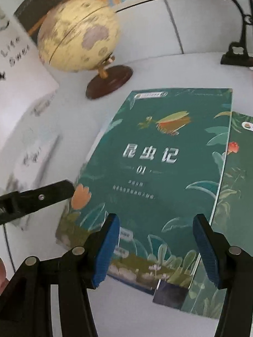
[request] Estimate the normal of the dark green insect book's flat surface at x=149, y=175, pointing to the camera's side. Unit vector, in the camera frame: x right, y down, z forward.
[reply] x=-0.47, y=-0.49, z=-0.74
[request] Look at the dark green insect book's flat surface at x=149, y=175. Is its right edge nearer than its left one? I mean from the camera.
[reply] yep
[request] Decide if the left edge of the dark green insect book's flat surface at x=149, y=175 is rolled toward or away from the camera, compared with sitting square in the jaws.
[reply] away from the camera
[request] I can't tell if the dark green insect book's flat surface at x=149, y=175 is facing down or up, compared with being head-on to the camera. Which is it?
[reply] up
